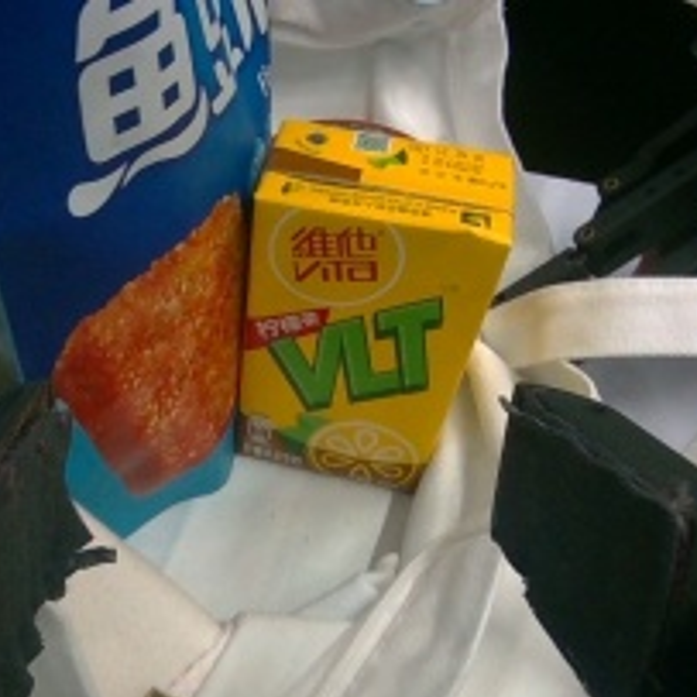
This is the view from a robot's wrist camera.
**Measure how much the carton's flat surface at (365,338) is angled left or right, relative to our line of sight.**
9° left.

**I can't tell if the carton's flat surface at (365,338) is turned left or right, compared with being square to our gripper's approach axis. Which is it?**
Left.

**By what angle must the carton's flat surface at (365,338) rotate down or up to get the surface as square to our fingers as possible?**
Turn it 31° up.

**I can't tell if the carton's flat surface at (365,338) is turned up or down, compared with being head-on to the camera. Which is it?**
Down.

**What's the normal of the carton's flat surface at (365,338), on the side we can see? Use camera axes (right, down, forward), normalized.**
[-0.13, 0.67, -0.73]

